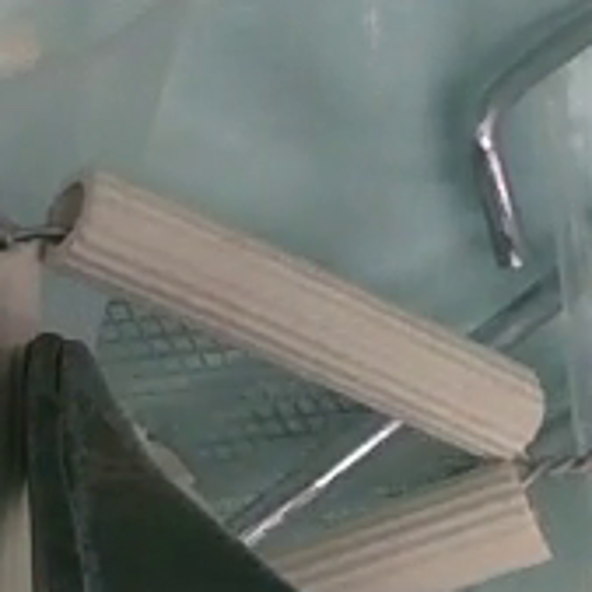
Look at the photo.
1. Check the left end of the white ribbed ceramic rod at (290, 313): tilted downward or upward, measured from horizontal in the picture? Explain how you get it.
Ends: left (55, 207); right (539, 425)
Result: Up
